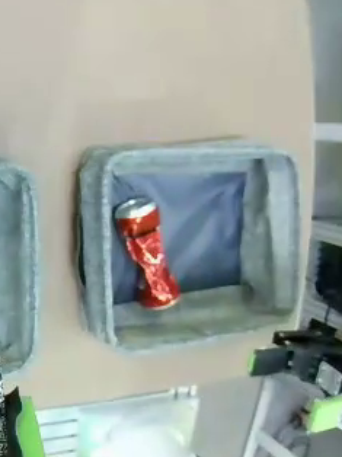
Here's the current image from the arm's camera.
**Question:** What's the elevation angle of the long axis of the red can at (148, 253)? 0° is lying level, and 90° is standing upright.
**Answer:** 1 deg

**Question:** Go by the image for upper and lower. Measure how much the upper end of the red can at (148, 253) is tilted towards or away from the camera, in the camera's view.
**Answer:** towards by 22 deg

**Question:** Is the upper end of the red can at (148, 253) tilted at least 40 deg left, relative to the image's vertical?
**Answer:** no

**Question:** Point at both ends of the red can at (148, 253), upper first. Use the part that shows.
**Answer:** (129, 200) and (165, 307)

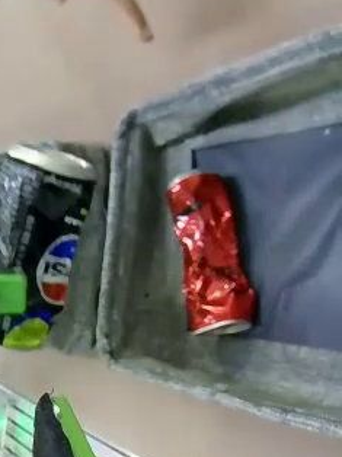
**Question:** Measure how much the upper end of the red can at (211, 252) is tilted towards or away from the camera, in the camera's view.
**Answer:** away by 12 deg

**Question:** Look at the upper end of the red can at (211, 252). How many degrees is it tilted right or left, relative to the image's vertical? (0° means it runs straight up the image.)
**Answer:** left by 10 deg

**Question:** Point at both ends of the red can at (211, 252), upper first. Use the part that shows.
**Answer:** (194, 171) and (222, 334)

